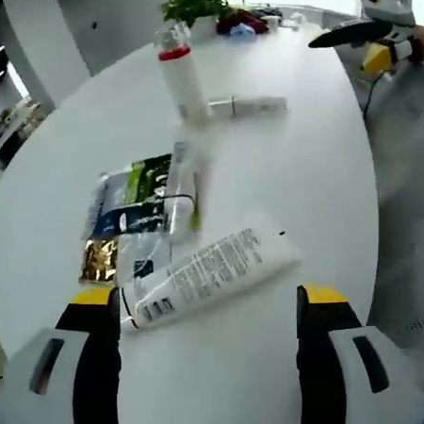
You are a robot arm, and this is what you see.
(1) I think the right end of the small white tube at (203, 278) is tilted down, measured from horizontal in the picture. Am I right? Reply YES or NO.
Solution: NO
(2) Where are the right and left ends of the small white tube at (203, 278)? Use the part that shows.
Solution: (289, 233) and (115, 313)
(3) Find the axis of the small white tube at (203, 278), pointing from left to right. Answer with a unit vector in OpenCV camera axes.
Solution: x=0.90, y=-0.42, z=0.14
